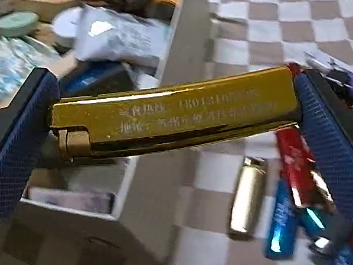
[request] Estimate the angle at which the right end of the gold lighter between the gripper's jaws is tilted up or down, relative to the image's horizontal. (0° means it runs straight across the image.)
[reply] 11 degrees up
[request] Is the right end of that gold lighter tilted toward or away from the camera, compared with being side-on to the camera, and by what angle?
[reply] 4 degrees away
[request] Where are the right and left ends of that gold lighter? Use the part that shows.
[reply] (308, 87) and (50, 136)
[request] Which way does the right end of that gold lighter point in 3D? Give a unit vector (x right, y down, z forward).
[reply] [0.98, -0.19, 0.05]
